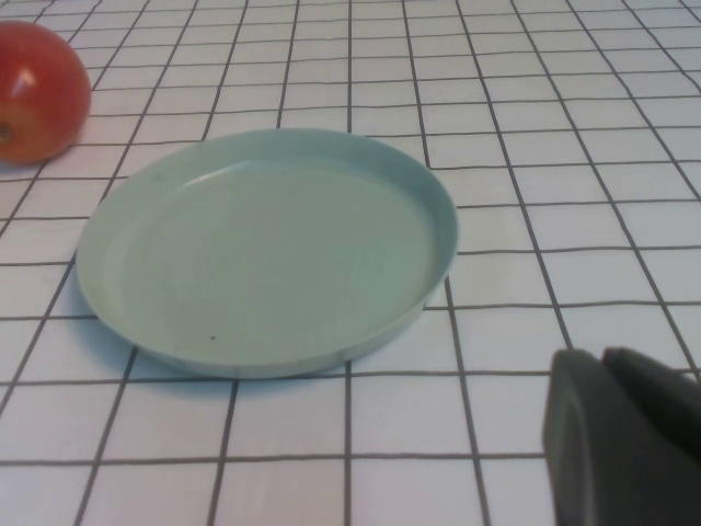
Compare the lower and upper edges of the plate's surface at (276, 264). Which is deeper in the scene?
upper

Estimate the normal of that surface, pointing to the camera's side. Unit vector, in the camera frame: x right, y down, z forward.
[-0.04, -0.74, -0.67]

